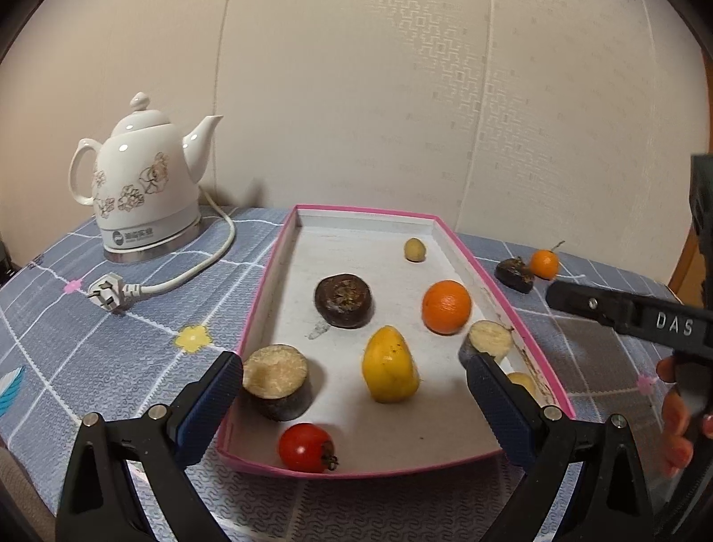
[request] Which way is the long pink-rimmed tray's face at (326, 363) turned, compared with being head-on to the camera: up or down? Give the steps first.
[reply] Normal (right, down, forward): (0.10, -0.84, -0.53)
Result: up
